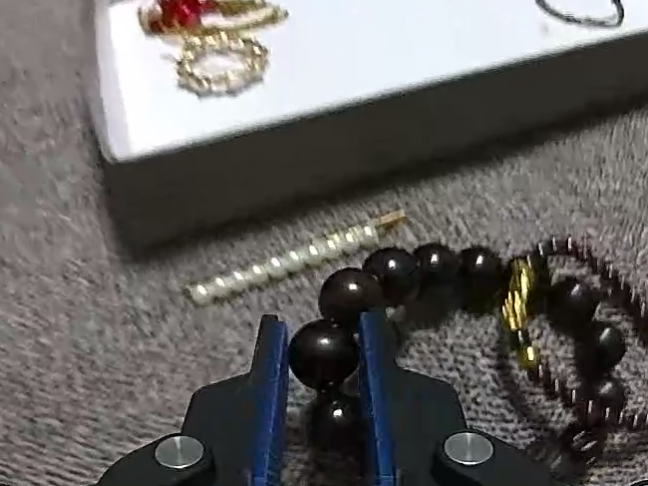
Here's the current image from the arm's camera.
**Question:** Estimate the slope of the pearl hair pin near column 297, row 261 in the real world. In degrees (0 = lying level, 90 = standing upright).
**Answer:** 2 degrees

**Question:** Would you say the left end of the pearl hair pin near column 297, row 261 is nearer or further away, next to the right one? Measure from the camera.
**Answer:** nearer

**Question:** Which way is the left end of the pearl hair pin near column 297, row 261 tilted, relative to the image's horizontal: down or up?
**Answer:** down

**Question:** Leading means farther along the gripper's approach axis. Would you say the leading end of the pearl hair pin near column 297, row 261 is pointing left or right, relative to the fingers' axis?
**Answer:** right

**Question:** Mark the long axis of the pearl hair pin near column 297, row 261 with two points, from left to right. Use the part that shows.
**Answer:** column 187, row 301 and column 407, row 219

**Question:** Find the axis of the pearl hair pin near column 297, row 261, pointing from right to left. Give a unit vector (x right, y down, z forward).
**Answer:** x=-0.92, y=0.35, z=-0.19

